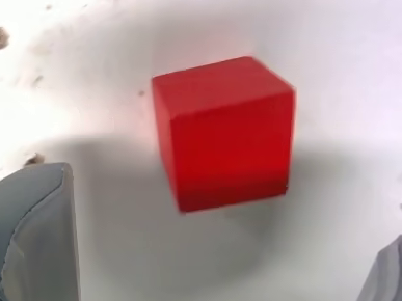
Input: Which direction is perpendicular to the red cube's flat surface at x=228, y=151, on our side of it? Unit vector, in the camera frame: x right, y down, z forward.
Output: (0.27, 0.49, -0.83)
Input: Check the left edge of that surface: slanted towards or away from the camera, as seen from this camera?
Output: towards
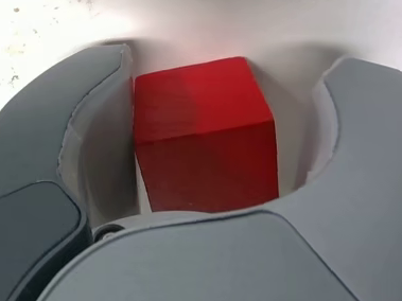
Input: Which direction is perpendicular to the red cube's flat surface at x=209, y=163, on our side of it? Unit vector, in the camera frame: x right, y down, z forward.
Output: (0.15, 0.56, -0.82)
